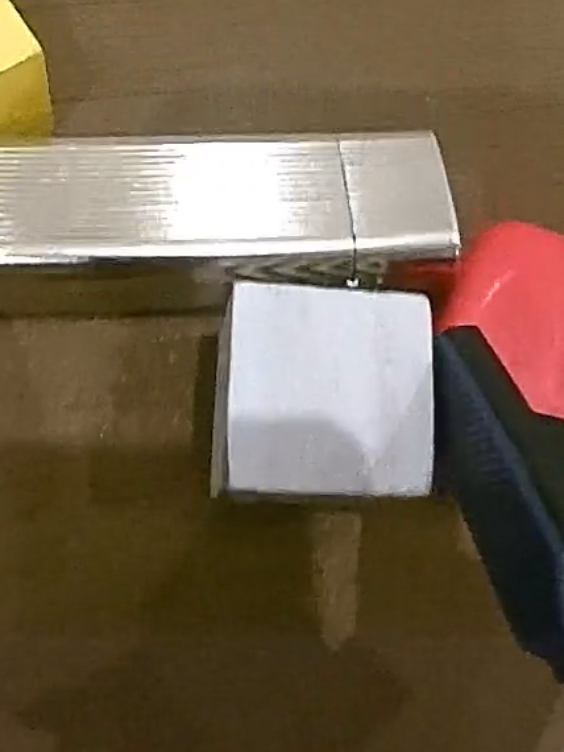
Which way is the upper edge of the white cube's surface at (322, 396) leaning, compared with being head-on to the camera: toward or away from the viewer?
Away from the viewer.
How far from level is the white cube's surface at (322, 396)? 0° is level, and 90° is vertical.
1°.
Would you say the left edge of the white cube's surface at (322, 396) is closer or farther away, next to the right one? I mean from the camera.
Closer.
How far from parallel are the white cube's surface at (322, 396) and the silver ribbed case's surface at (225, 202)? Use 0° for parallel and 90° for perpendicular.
7°.
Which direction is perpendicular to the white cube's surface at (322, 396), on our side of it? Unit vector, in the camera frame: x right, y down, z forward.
x=0.17, y=-0.20, z=-0.97
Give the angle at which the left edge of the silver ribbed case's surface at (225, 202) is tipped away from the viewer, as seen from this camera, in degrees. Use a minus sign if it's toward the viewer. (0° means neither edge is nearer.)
-5
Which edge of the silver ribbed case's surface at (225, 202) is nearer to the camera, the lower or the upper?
The lower edge.
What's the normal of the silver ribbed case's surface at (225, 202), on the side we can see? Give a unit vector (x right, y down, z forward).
x=0.14, y=-0.31, z=-0.94
